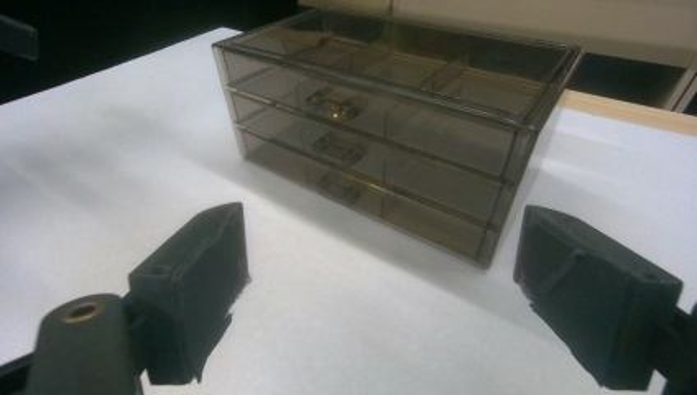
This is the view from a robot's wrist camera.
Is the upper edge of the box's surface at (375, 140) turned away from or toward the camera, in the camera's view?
Toward
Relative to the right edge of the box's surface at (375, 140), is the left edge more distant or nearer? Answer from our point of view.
More distant
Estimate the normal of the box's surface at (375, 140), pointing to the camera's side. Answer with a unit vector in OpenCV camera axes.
x=-0.58, y=0.51, z=-0.64
